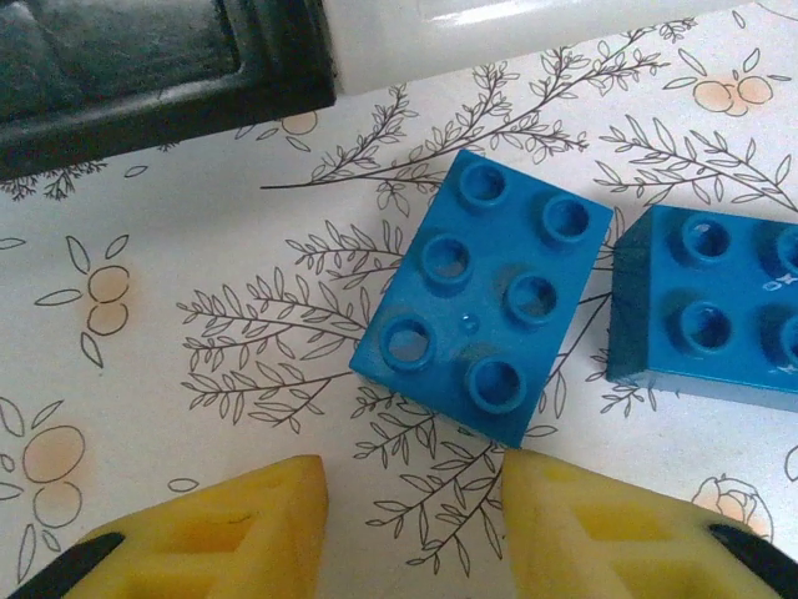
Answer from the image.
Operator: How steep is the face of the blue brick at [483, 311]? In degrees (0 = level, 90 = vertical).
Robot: 1 deg
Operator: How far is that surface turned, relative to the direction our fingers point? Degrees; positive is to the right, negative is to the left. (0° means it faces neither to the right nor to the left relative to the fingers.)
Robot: 0
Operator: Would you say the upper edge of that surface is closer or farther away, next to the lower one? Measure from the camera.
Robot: Farther away
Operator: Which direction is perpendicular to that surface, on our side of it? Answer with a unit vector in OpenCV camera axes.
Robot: x=-0.03, y=-0.28, z=-0.96
